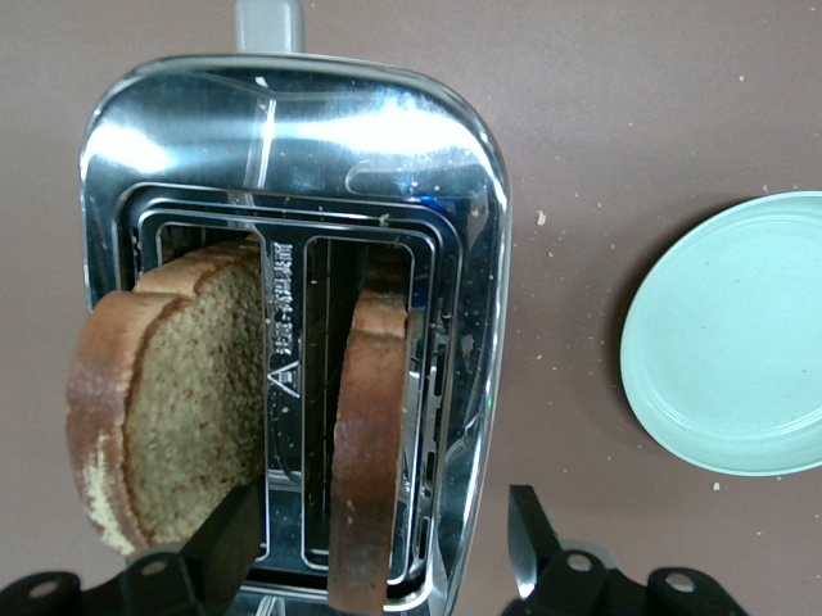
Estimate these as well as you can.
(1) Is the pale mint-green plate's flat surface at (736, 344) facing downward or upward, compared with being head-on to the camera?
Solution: downward
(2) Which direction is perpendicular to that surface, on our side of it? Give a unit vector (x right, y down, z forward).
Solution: (-0.07, 0.30, -0.95)
